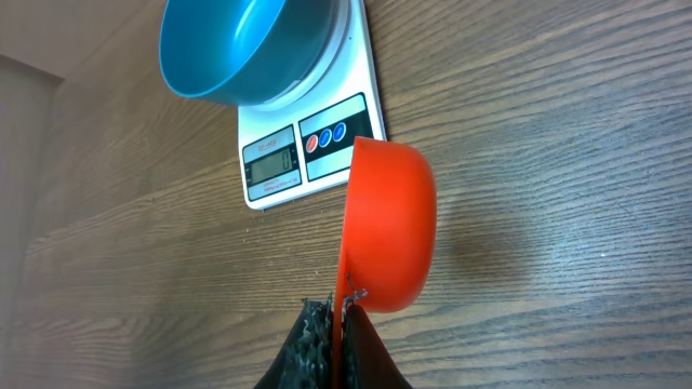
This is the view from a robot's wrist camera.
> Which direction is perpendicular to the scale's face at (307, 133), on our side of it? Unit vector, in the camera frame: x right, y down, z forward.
[-0.54, -0.07, -0.84]
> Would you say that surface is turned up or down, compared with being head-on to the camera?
Up
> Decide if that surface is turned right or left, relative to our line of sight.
Left
